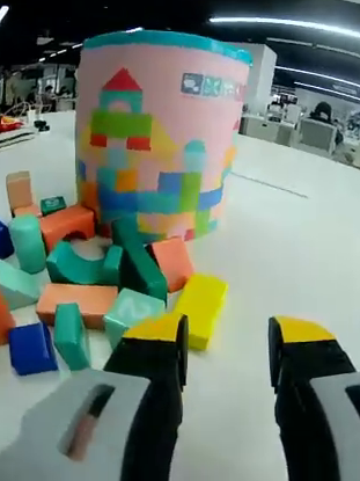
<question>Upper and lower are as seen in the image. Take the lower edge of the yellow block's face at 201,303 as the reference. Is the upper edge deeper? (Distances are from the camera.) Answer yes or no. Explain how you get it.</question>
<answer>Normal (right, down, forward): (0.09, -0.81, -0.57)
Result: Yes</answer>
